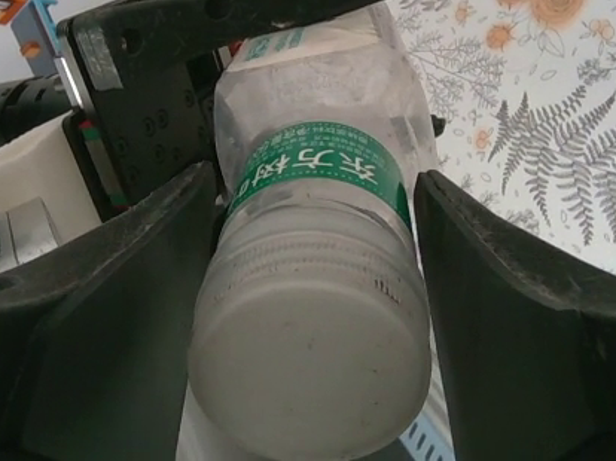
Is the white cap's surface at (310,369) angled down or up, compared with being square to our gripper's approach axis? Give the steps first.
Normal (right, down, forward): [-0.12, 0.49, -0.86]
Fingers: [0.02, -0.88, 0.47]
Result: Up
